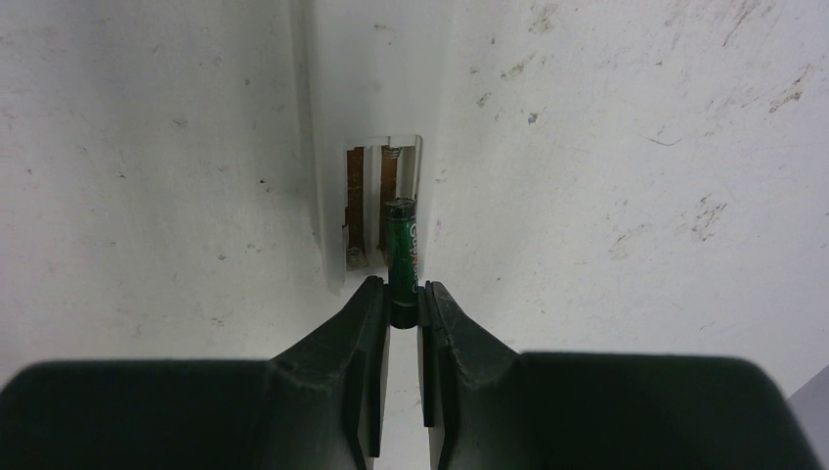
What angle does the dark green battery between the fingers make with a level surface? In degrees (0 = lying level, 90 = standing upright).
19°
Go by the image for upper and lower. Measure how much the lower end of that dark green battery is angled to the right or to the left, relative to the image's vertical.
Right by 1°
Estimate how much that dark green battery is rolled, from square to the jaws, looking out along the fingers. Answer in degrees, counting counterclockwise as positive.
0
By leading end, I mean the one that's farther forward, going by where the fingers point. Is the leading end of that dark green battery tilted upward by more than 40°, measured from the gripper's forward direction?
Yes
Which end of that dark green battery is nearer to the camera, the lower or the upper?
Upper
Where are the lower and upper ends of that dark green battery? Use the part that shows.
(403,328) and (401,198)
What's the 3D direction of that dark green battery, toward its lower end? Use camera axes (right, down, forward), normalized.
[0.00, 0.94, 0.33]
